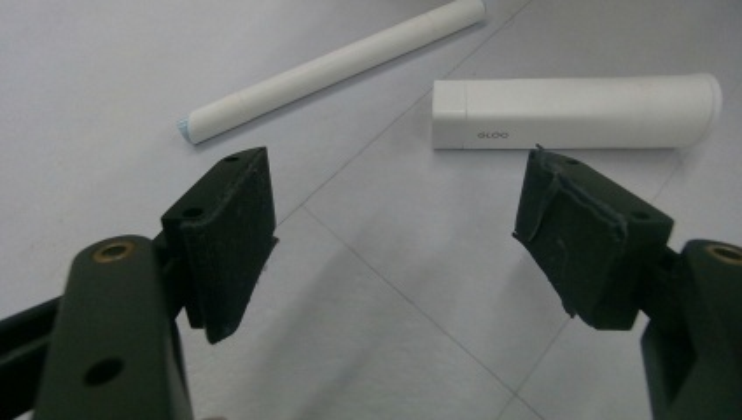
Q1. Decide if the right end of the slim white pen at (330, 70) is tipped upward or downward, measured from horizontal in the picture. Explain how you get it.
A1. Ends: right (484, 7); left (181, 132)
Result: upward

